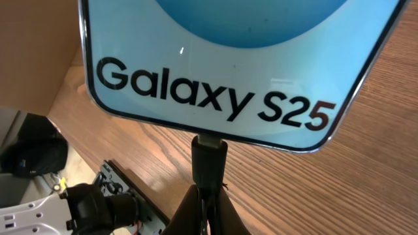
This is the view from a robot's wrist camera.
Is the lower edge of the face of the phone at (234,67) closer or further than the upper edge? further
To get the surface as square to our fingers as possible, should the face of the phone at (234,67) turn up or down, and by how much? 0 degrees
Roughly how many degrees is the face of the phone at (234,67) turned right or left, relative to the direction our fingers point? 4 degrees left
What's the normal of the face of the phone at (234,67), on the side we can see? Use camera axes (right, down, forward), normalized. x=-0.07, y=0.42, z=-0.91
